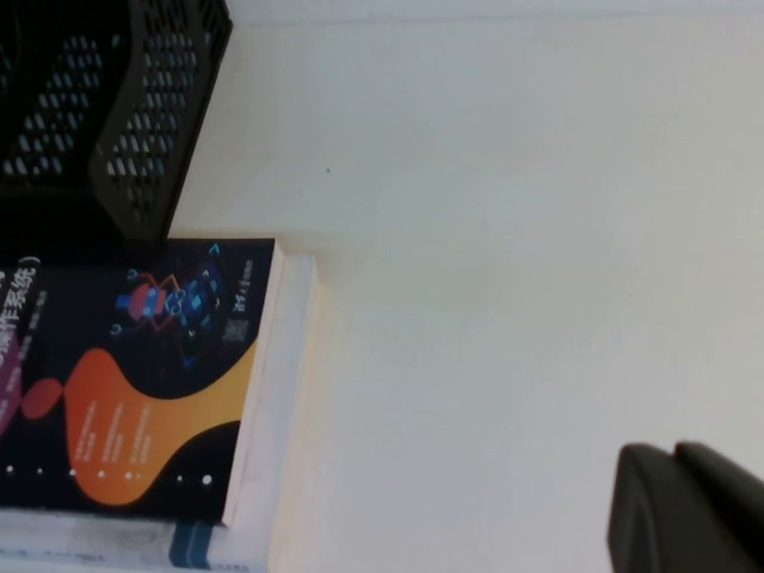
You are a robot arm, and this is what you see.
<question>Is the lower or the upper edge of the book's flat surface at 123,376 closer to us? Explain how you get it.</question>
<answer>Normal (right, down, forward): x=-0.09, y=-0.51, z=-0.86
Result: Lower</answer>
